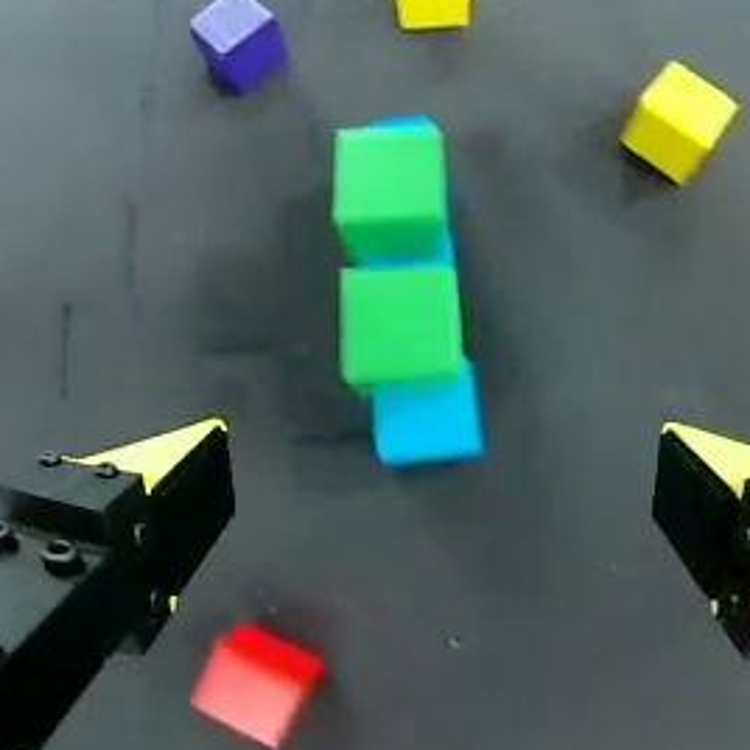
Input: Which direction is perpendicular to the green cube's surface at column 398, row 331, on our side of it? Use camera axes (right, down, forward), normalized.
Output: [-0.13, -0.14, -0.98]
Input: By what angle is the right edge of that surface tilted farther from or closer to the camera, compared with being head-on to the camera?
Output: Closer by 5°.
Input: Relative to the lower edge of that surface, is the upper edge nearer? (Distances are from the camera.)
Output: No.
